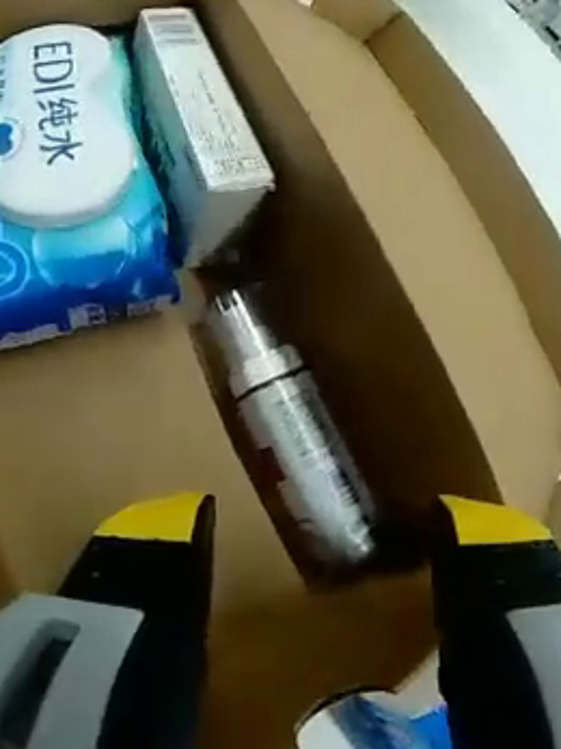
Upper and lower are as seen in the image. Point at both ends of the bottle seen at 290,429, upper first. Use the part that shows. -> 225,291 and 360,563
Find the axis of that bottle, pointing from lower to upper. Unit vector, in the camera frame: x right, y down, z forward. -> [-0.43, -0.89, 0.13]
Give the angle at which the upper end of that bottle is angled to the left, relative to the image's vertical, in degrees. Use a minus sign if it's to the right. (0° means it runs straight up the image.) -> 26
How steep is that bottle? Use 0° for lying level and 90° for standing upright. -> 2 degrees
